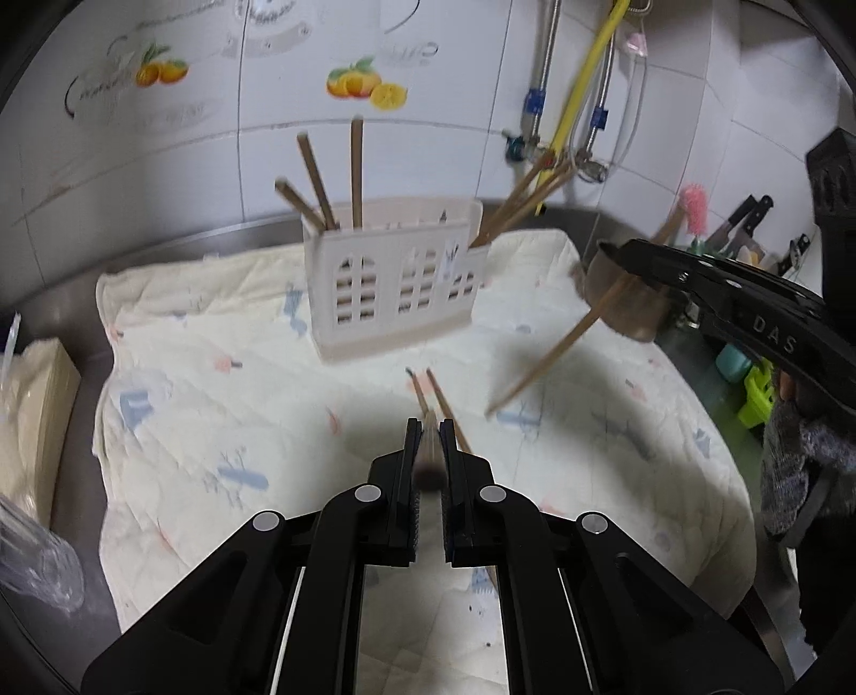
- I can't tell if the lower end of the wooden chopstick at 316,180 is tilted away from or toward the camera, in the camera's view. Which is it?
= Away.
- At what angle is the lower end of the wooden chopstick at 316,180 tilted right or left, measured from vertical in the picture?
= Right by 18°.
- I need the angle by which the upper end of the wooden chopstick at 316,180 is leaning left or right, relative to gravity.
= Left by 15°.
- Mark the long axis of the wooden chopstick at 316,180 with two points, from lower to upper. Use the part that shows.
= 333,229 and 300,132
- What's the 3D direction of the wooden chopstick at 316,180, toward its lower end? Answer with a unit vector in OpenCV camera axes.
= (0.00, 0.34, 0.94)
